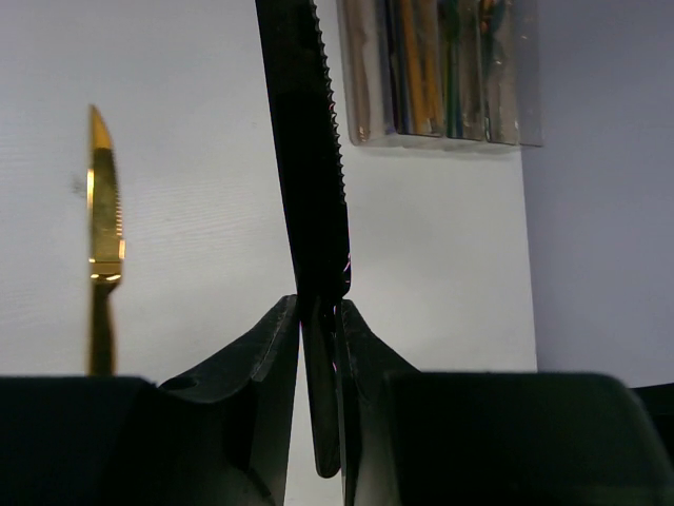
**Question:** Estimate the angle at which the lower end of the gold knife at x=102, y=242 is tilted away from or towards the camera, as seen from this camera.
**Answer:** Towards the camera by 1 deg.

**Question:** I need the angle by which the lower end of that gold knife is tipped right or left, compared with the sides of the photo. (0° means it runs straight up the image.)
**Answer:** 0 deg.

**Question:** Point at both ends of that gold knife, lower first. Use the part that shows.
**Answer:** x=103, y=375 and x=103, y=107

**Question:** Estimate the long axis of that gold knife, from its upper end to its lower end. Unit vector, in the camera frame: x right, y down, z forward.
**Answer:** x=-0.01, y=1.00, z=0.00

